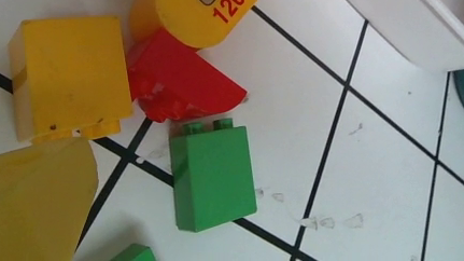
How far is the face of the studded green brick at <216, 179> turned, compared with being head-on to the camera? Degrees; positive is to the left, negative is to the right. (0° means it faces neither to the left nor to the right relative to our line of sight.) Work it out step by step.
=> Normal (right, down, forward): [0.54, -0.10, -0.83]
Result: -31
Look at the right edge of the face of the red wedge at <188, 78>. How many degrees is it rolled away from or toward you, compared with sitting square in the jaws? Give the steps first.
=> Normal (right, down, forward): [0.51, -0.06, -0.86]
Line between the fingertips: [0.99, 0.02, -0.15]
Result: 39° away from me
